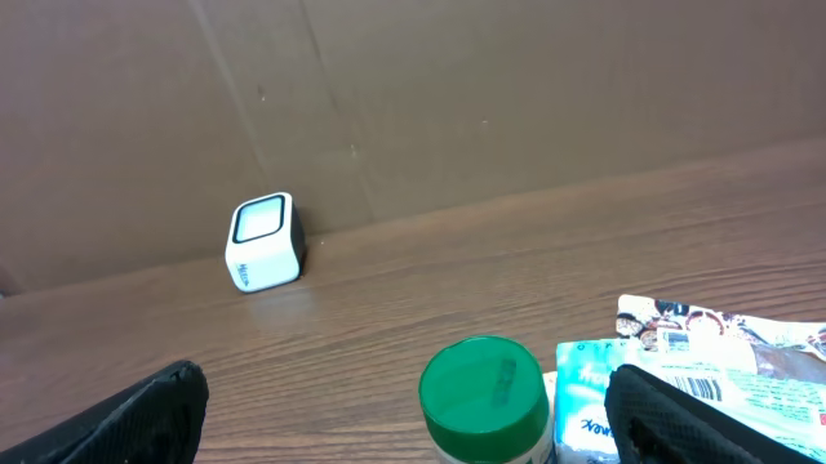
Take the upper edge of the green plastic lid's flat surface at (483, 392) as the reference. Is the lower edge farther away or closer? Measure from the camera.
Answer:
closer
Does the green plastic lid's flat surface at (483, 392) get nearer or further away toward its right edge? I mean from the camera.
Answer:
nearer
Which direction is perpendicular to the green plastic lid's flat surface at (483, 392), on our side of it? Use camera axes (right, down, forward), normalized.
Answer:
x=-0.23, y=-0.85, z=-0.48
